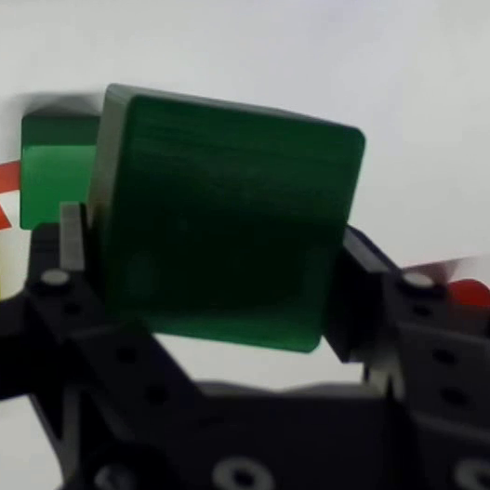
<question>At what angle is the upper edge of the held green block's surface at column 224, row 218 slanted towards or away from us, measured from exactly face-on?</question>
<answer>towards by 15 degrees</answer>
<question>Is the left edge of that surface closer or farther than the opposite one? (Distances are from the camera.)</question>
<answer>closer</answer>
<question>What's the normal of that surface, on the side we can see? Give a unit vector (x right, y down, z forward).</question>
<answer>(0.25, 0.29, -0.92)</answer>
